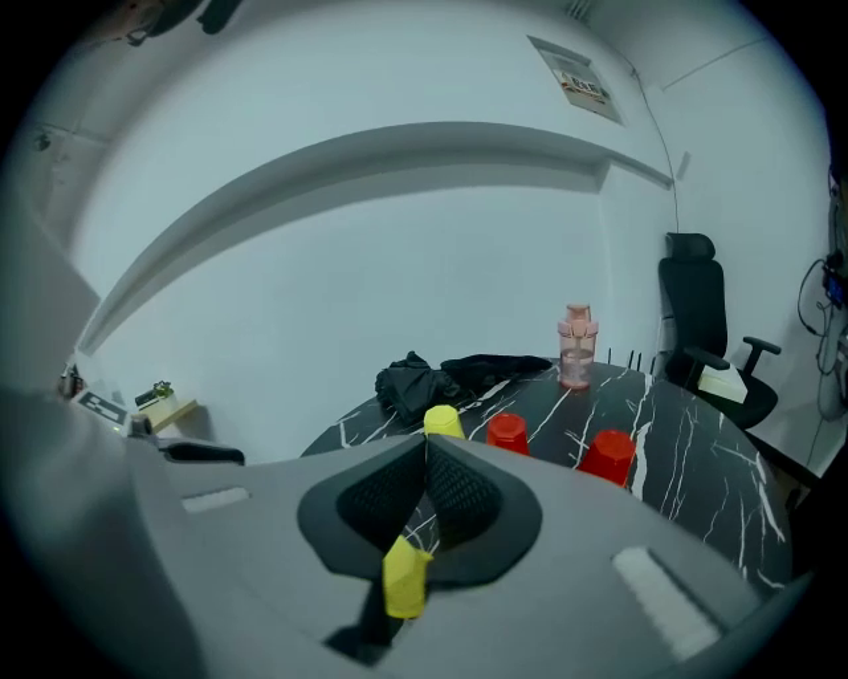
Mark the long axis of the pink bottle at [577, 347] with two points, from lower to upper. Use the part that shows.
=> [573, 389] and [578, 304]
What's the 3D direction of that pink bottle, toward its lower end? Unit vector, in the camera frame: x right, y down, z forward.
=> x=0.22, y=0.92, z=0.32
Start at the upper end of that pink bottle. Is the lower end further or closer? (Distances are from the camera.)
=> further
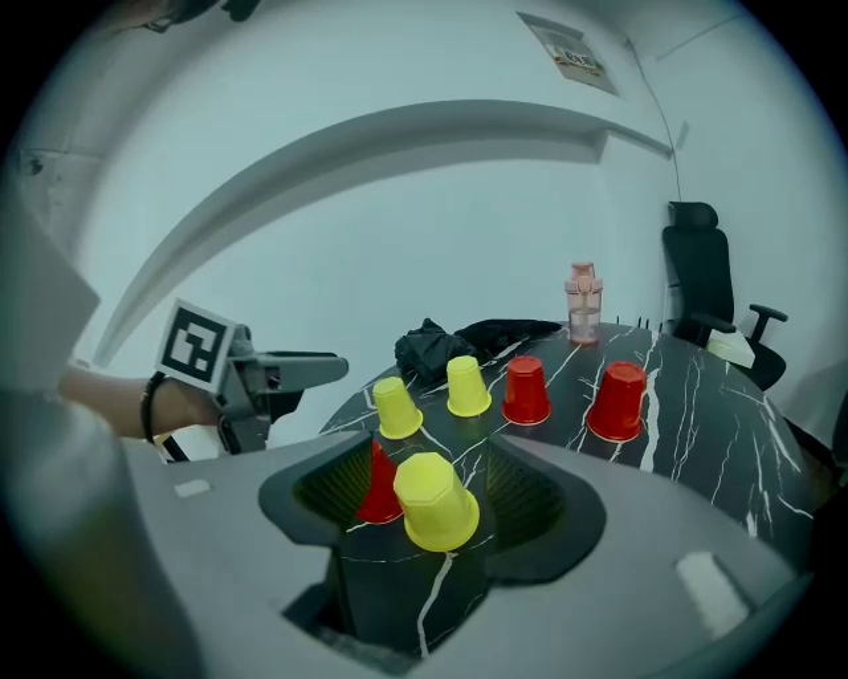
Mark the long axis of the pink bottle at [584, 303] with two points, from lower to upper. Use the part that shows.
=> [583, 344] and [583, 262]
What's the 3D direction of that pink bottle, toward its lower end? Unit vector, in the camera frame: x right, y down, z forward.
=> x=0.29, y=0.87, z=0.39
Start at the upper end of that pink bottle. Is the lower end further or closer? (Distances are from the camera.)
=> further
